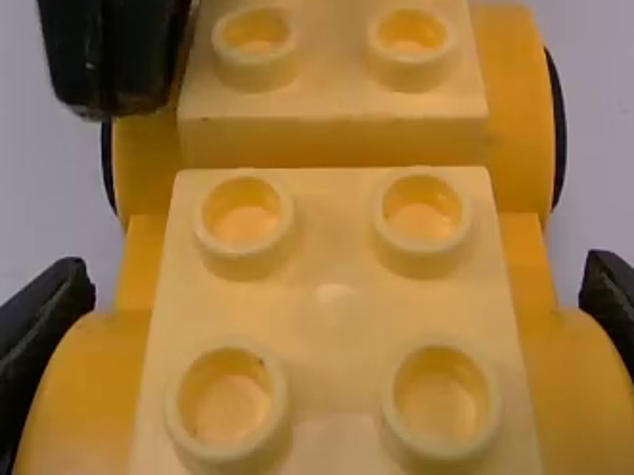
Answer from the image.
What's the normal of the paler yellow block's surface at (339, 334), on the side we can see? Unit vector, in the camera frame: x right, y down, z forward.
x=-0.03, y=-0.46, z=-0.89
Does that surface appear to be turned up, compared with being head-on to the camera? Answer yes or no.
yes
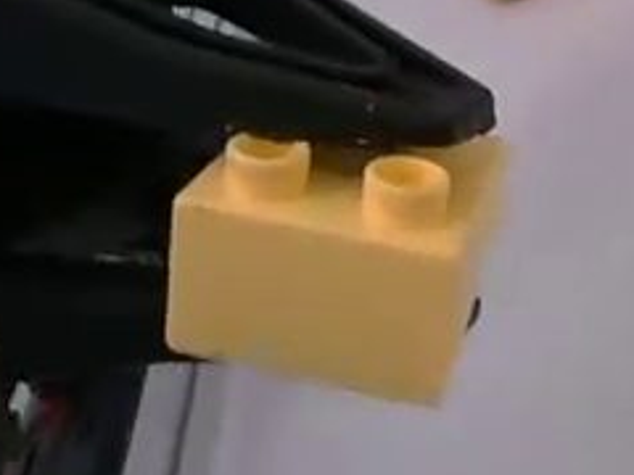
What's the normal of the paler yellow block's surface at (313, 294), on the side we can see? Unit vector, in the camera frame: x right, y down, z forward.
x=-0.22, y=0.44, z=-0.87
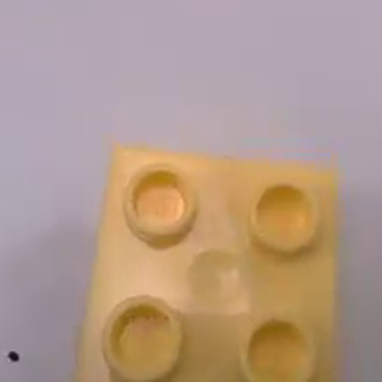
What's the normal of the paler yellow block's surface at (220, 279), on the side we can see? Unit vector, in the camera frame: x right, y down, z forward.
x=0.03, y=-0.28, z=-0.96
